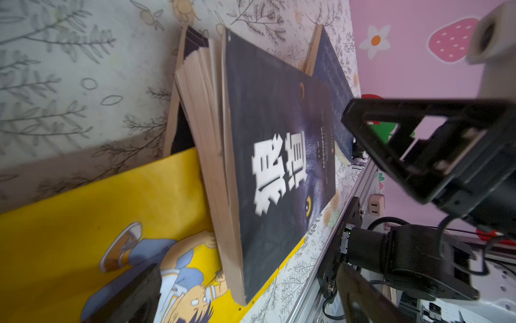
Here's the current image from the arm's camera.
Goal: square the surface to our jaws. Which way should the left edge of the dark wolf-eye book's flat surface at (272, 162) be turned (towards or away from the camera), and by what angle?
turn it away from the camera by 51°
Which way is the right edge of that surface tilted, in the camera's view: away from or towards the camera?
away
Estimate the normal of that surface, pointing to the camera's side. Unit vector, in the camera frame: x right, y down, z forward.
x=0.81, y=0.03, z=-0.58
